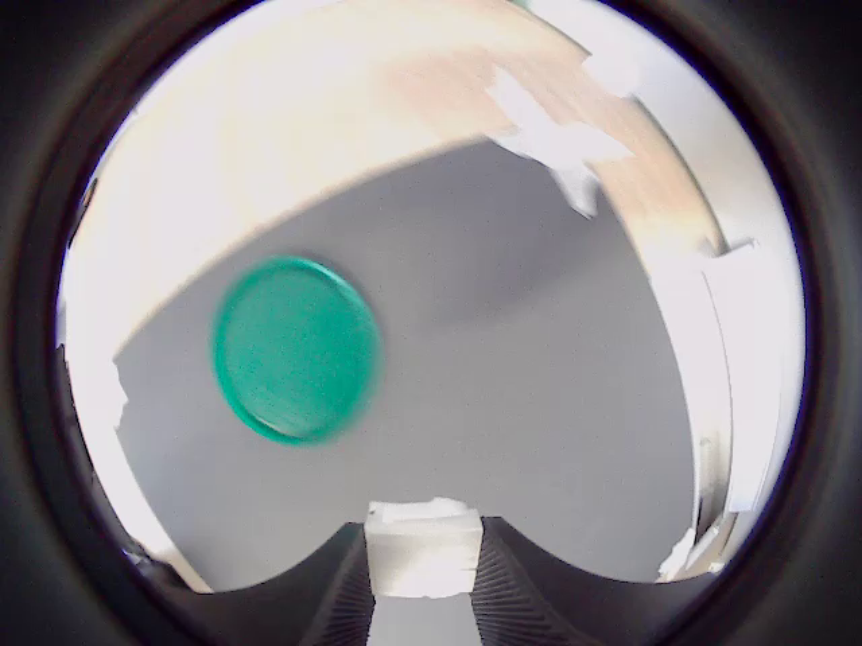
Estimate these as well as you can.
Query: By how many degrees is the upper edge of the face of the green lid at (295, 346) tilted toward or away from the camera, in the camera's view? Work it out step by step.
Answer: Normal (right, down, forward): (0.09, -0.11, -0.99)
Result: away by 3 degrees
